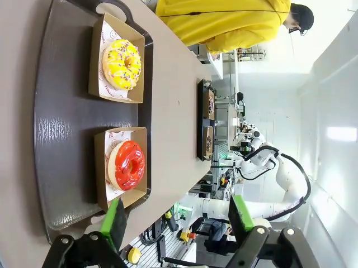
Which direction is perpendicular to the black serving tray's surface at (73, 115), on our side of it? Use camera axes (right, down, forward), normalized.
(0.93, 0.01, -0.37)
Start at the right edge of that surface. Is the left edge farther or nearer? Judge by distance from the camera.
Nearer.
